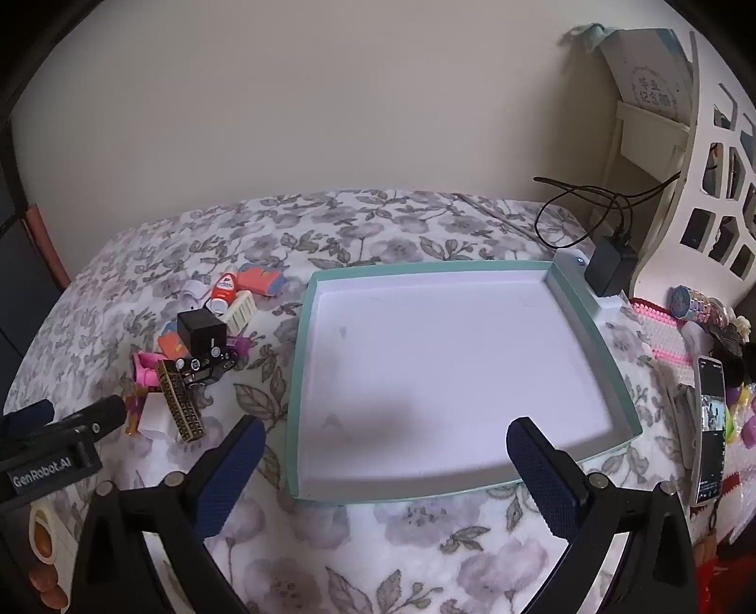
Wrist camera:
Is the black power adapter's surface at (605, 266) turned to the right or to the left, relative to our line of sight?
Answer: Left
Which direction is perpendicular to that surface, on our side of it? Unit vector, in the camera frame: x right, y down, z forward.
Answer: x=-0.99, y=0.16, z=-0.06
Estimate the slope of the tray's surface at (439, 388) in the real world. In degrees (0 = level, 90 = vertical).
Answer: 0°
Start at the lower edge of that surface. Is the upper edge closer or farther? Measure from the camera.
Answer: Farther
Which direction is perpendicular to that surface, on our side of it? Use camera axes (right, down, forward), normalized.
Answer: x=-0.06, y=-0.70, z=-0.72
